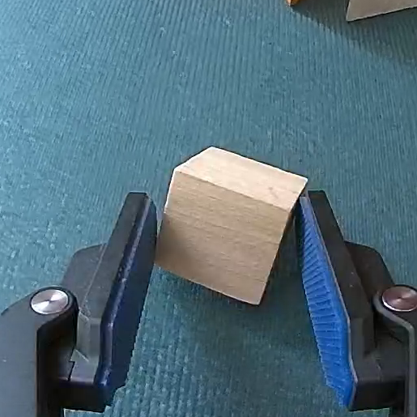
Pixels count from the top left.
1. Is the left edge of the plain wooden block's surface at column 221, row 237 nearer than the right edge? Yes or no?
no
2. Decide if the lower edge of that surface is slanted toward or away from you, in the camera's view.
away from me
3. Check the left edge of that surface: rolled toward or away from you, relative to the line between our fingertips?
away from me
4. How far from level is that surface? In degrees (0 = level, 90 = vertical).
48°
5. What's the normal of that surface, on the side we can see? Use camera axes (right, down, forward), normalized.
[-0.31, 0.31, -0.90]
